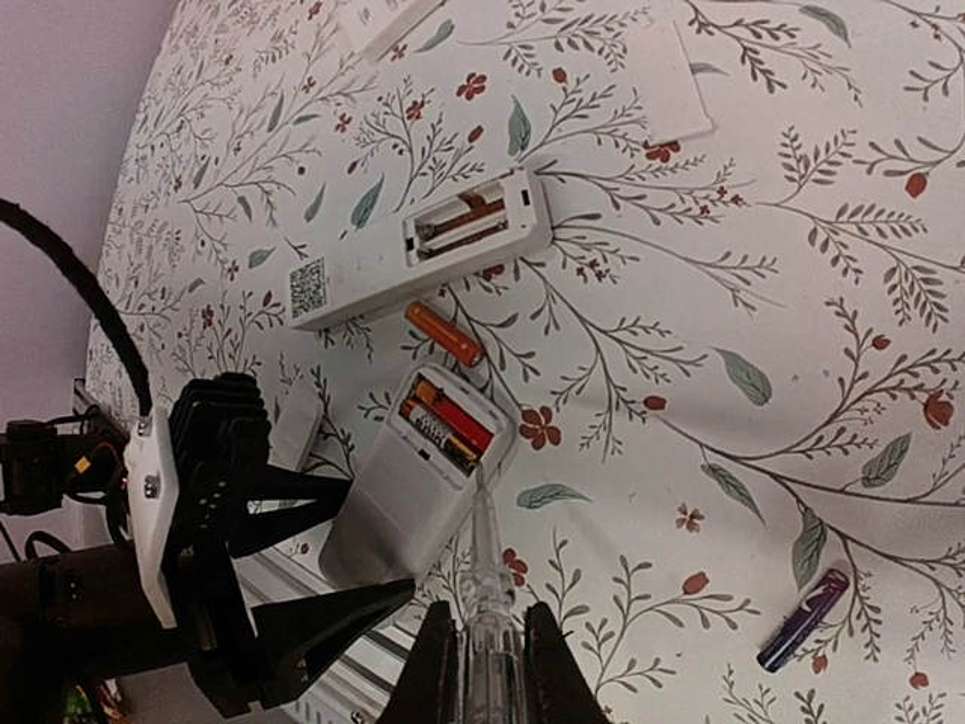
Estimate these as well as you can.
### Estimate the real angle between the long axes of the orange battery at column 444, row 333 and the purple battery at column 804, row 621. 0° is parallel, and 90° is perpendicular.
89 degrees

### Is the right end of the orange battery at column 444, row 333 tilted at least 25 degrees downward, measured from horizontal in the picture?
Yes

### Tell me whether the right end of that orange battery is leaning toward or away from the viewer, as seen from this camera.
Toward

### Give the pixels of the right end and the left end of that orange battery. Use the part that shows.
column 480, row 360 and column 408, row 307

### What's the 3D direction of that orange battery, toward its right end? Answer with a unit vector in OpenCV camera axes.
(0.72, 0.53, -0.45)

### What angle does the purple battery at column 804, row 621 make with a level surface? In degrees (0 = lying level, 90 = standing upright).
0 degrees

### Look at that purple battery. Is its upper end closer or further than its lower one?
Closer

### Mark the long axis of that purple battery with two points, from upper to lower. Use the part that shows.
column 843, row 573 and column 763, row 667

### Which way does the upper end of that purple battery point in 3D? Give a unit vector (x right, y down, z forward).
(0.46, -0.86, -0.22)

